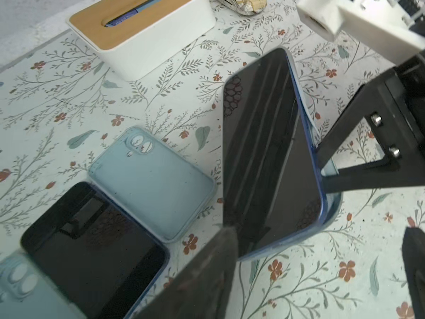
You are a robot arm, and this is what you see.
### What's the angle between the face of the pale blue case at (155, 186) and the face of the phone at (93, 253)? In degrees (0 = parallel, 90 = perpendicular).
1°.

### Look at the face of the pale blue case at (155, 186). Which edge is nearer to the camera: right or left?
Right.

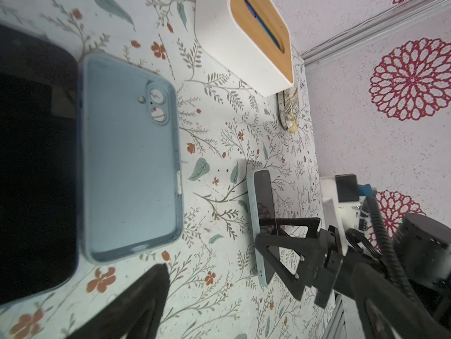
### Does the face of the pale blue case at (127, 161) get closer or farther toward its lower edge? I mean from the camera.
Closer.

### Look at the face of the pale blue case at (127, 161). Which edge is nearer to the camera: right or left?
Left.

